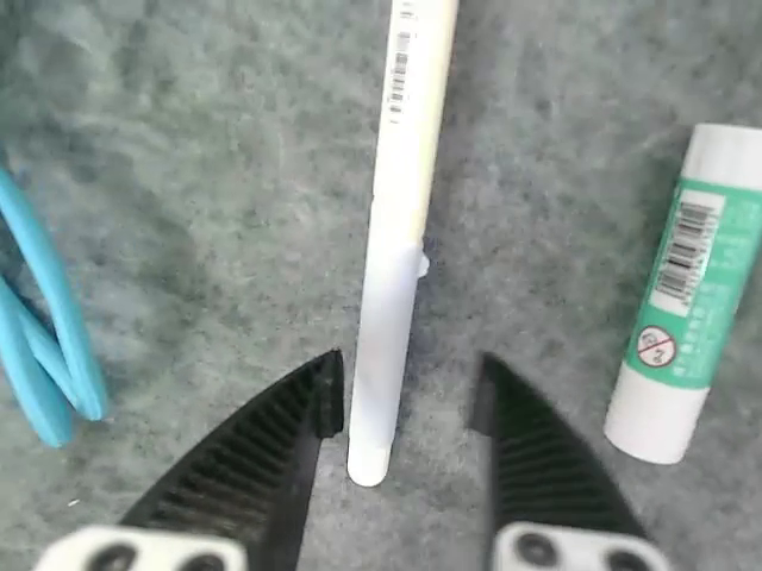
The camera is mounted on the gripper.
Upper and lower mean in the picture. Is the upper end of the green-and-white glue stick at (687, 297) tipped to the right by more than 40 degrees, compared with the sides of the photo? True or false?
false
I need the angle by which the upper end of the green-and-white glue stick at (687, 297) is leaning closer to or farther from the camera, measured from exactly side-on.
13 degrees closer
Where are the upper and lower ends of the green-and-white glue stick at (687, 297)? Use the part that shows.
(735, 125) and (641, 460)
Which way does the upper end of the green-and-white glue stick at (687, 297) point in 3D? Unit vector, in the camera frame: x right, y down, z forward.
(0.10, -0.95, -0.29)
